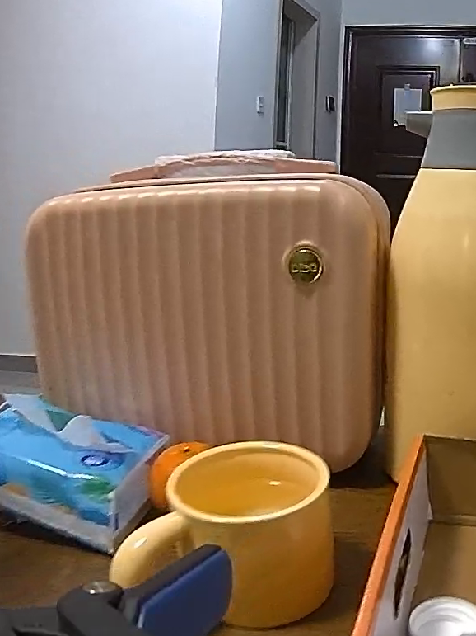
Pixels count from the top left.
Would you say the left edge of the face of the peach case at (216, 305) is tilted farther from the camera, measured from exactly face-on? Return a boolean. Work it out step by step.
Normal (right, down, forward): (-0.33, 0.23, -0.92)
Result: true

